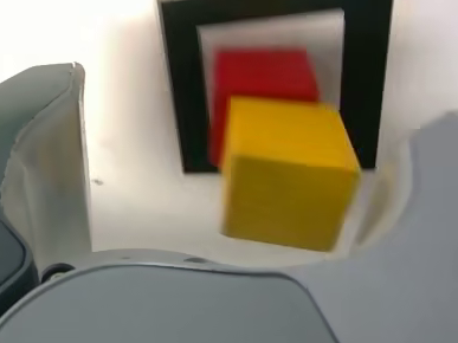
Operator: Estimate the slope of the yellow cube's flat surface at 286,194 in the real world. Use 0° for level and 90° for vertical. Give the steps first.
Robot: Normal (right, down, forward): [-0.02, 0.62, -0.79]
Up: [0.00, 0.63, -0.78]
Result: 2°.
